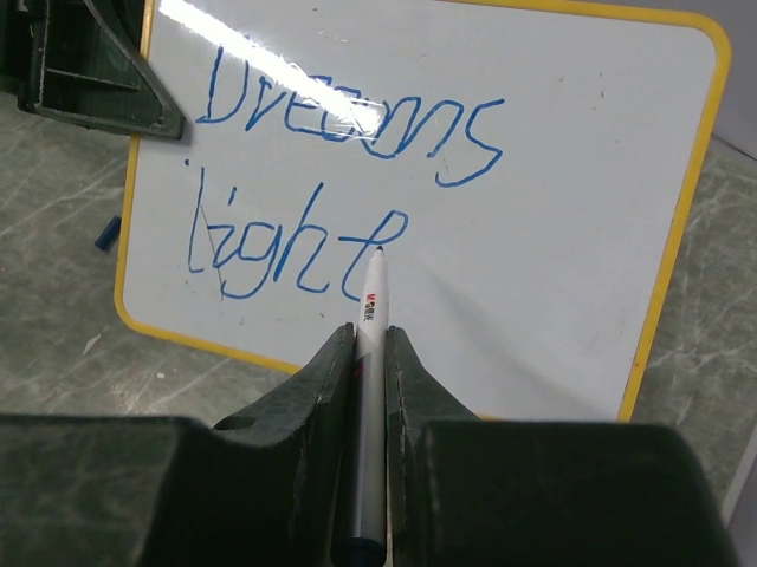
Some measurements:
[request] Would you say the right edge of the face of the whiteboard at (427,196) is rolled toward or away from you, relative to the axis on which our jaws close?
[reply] Toward me
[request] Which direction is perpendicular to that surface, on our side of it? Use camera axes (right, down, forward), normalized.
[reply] x=-0.24, y=0.12, z=-0.96
